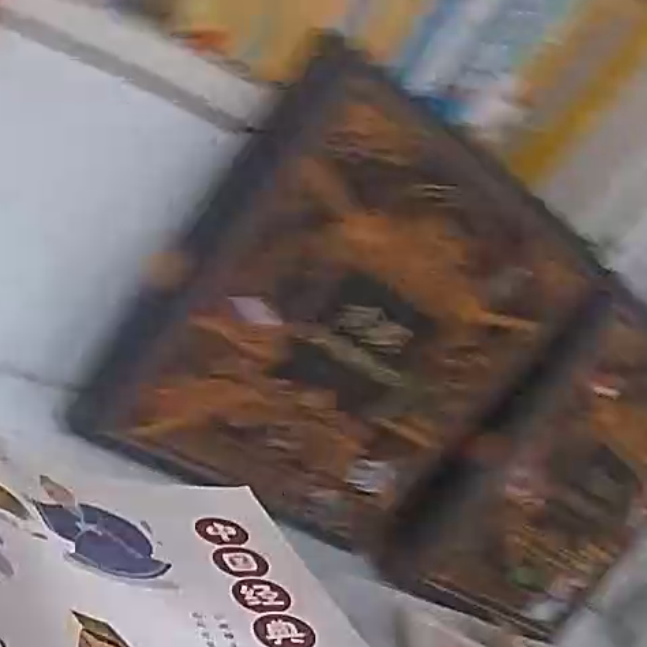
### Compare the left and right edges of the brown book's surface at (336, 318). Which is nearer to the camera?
The left edge

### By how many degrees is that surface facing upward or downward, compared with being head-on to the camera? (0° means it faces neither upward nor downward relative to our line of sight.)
31 deg downward

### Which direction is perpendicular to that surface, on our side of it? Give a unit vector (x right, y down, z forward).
[0.30, 0.50, -0.81]

